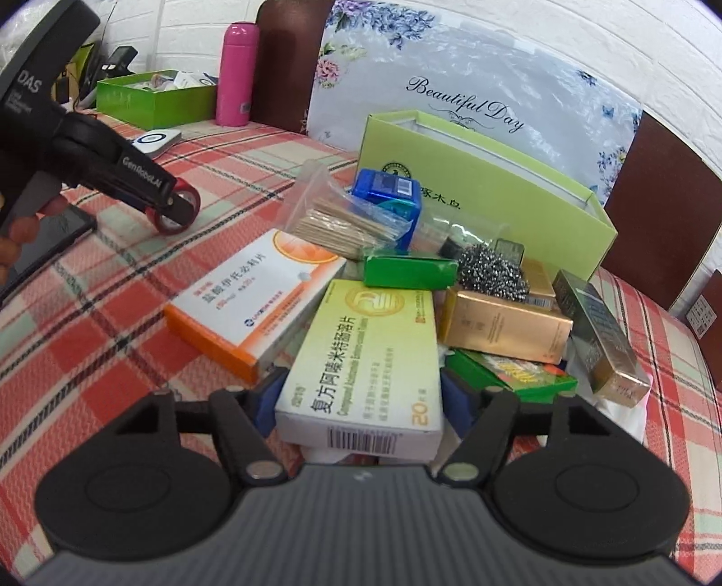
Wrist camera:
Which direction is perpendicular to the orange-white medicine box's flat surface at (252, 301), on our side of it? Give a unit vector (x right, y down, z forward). (0.24, -0.74, -0.63)
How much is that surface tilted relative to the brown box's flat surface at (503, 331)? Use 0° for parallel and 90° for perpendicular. 64°
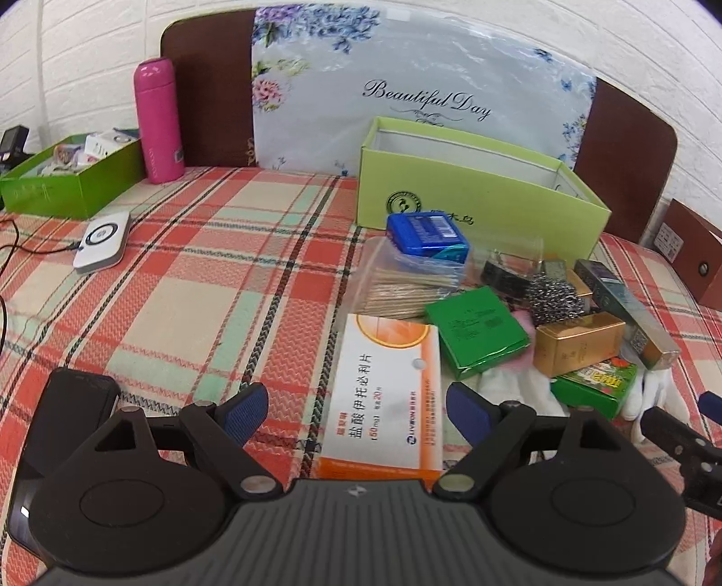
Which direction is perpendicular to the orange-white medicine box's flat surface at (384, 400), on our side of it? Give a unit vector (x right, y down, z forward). (0.11, -0.75, -0.65)
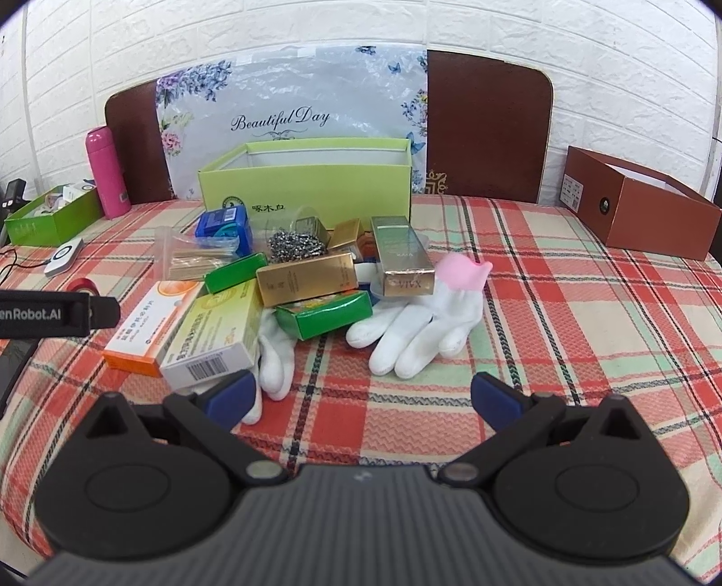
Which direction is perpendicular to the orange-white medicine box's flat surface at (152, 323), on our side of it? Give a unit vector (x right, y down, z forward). (0.00, -0.81, -0.59)
